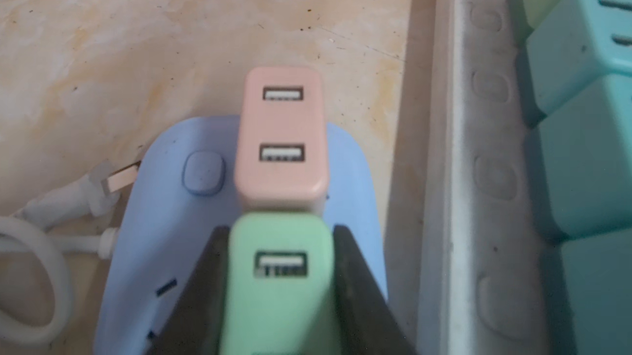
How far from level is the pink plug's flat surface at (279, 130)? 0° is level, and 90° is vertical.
2°
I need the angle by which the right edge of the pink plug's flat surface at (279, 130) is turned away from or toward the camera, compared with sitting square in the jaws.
1° toward the camera
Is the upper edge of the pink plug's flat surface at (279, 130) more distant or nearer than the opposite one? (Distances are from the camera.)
More distant
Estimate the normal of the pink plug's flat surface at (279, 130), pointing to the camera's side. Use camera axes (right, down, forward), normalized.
[0.08, -0.33, -0.94]
